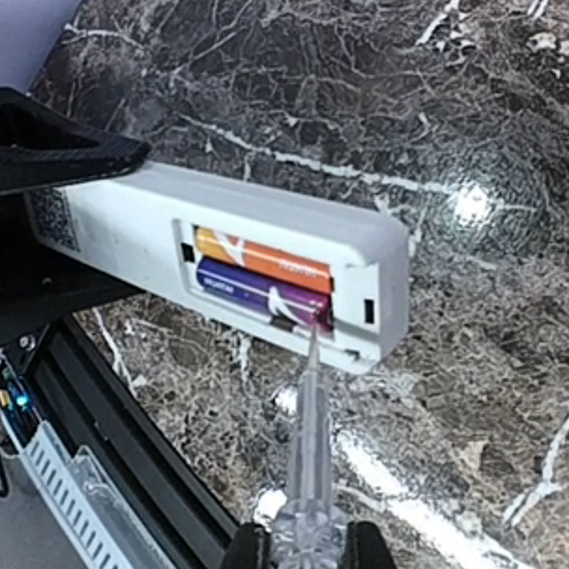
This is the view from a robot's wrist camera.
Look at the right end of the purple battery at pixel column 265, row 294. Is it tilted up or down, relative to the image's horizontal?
down
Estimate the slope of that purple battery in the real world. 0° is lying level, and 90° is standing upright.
4 degrees
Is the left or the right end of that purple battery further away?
left
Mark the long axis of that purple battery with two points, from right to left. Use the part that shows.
column 334, row 317 and column 196, row 271
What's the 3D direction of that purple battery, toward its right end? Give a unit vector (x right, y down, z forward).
[0.80, 0.25, -0.54]
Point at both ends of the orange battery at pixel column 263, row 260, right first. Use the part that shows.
column 335, row 281 and column 192, row 238
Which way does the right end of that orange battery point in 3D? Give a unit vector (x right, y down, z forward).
[0.80, 0.25, -0.54]
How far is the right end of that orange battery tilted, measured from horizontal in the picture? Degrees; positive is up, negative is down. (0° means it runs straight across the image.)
-17
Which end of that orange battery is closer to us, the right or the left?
right
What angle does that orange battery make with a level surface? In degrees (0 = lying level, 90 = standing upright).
4 degrees
